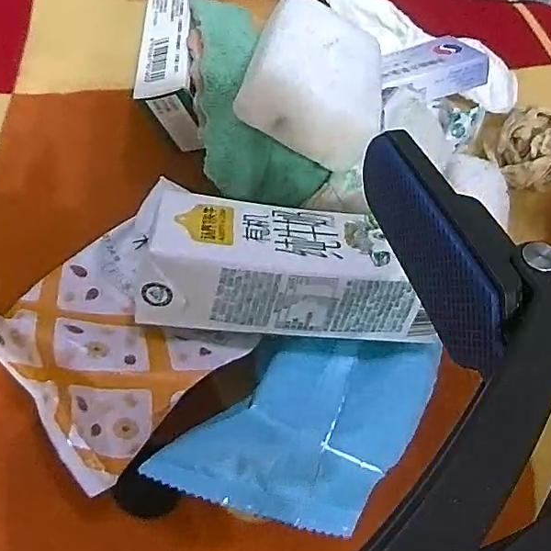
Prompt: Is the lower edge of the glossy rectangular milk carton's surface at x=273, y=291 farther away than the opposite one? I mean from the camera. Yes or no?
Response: Yes

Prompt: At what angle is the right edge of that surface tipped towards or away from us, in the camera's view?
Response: Away by 5 degrees

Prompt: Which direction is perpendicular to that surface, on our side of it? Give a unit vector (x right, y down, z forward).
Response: x=0.08, y=0.51, z=-0.86

